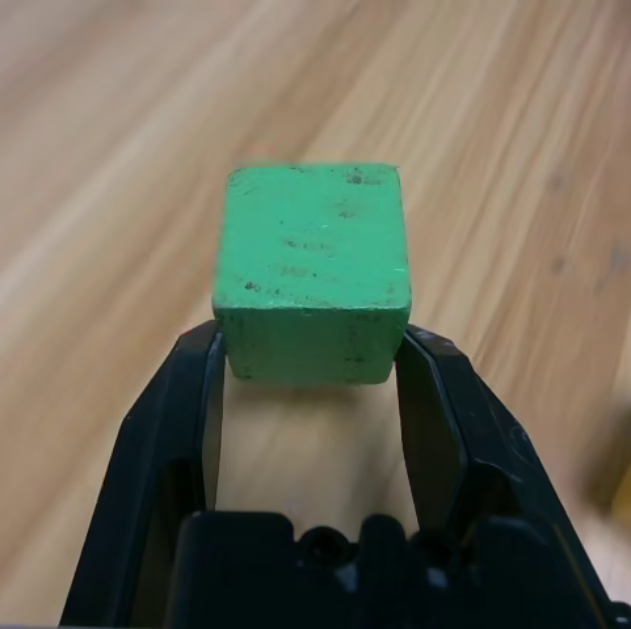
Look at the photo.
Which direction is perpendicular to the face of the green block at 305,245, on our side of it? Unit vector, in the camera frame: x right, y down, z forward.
x=-0.04, y=-0.48, z=-0.88

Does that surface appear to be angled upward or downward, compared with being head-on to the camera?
up

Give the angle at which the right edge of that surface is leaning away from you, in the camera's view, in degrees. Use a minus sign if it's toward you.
-4

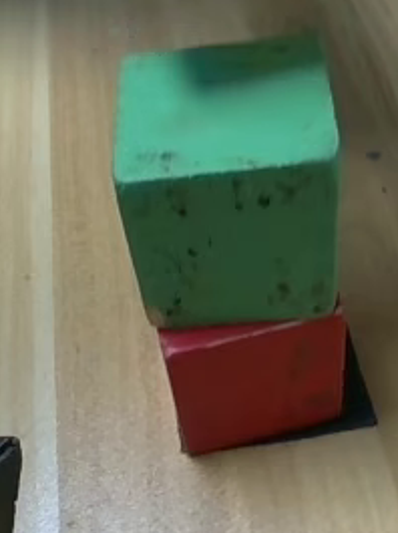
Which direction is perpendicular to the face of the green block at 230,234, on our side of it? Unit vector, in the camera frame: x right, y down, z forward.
x=0.04, y=0.69, z=-0.73

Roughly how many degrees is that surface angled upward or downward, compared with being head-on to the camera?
down by 41 deg

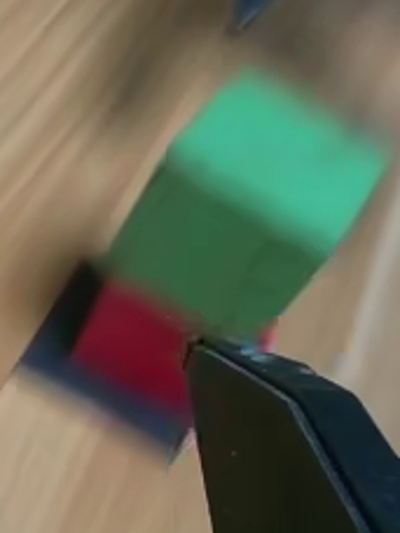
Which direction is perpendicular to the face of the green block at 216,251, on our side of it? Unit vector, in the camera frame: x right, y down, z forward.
x=-0.35, y=0.57, z=-0.74

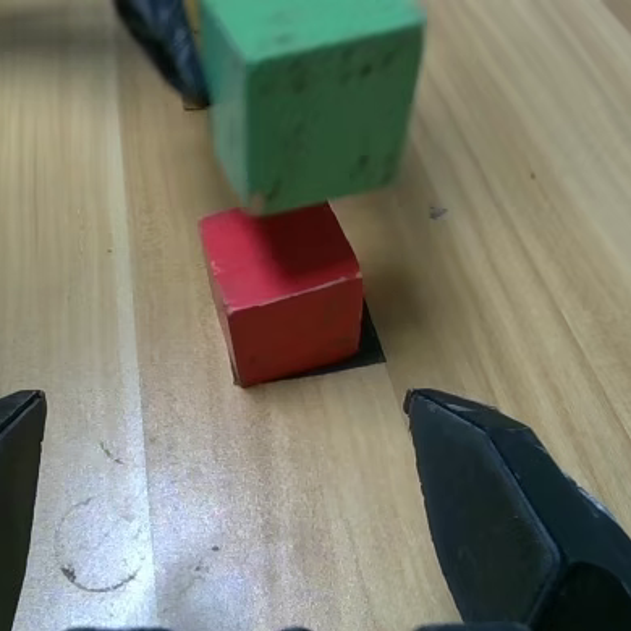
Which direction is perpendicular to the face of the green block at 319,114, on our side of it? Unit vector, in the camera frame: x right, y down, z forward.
x=0.30, y=0.63, z=-0.71

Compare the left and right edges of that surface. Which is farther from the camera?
right

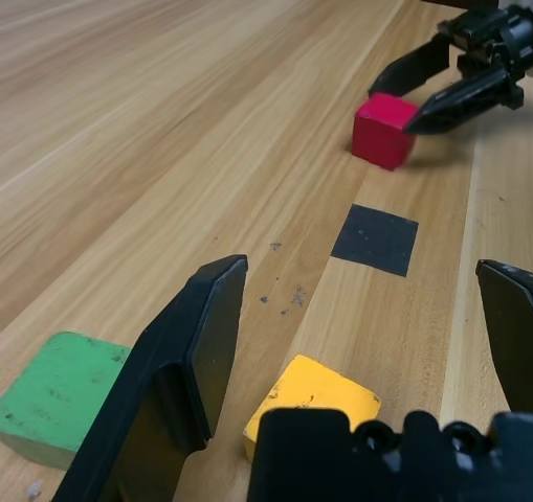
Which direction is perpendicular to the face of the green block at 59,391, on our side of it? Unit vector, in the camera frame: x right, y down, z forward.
x=-0.01, y=-0.70, z=-0.72

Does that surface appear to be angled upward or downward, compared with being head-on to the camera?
up

